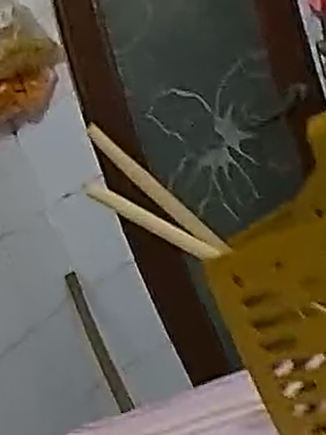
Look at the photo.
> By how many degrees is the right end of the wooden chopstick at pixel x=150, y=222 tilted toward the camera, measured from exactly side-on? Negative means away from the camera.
0
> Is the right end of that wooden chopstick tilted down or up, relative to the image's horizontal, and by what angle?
Down by 29°
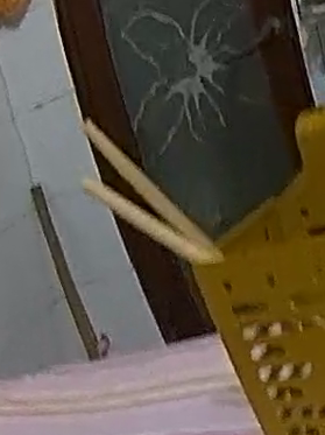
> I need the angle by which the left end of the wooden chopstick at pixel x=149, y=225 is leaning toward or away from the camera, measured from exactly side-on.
Toward the camera by 5°
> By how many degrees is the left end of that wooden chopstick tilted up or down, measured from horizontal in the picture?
Up by 33°
